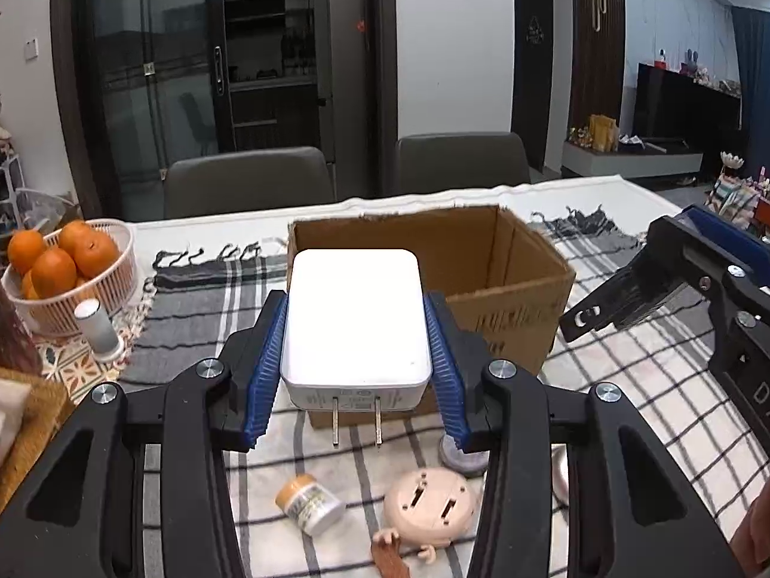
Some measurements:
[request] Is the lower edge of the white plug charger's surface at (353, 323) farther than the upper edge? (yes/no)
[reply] no
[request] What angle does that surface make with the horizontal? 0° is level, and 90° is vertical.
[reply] 17 deg
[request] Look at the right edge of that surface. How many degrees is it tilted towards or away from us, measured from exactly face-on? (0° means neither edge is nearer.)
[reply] 1 deg away
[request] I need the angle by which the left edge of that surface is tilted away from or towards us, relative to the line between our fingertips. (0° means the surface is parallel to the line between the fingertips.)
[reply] 0 deg
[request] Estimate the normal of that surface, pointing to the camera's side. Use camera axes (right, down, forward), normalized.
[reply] x=0.08, y=-0.59, z=-0.81
